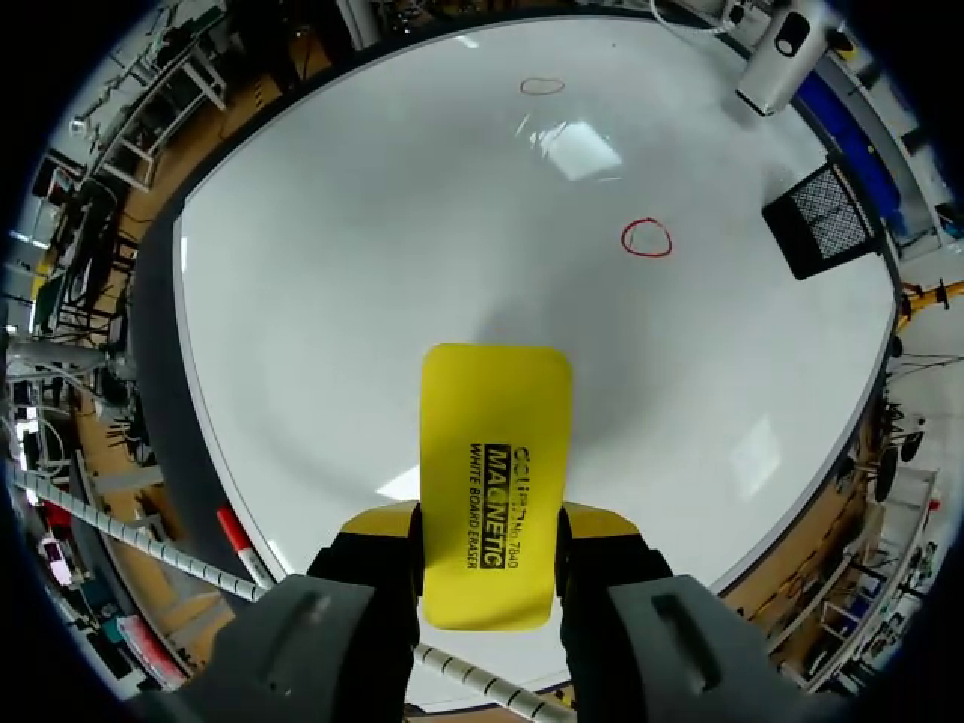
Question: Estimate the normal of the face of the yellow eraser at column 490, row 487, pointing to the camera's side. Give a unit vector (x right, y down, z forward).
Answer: (-0.01, -0.11, -0.99)

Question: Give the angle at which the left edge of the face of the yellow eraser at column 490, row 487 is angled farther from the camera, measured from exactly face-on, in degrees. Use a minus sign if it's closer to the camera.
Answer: -1

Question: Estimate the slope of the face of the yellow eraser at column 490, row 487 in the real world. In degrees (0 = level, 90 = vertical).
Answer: 3°

